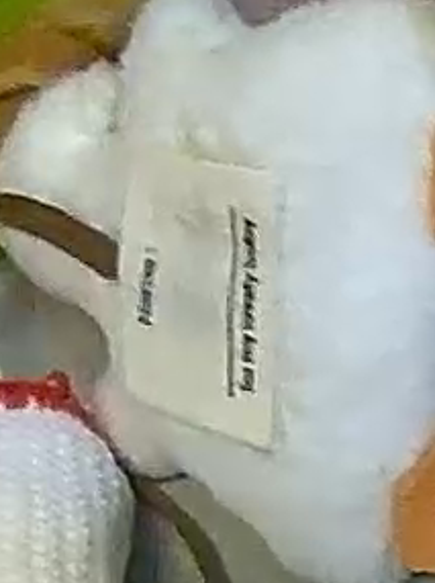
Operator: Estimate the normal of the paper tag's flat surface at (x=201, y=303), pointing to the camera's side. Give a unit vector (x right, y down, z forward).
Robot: (-0.74, 0.13, -0.66)
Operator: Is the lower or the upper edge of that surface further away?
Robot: The lower edge.
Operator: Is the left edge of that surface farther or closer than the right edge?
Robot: Farther.
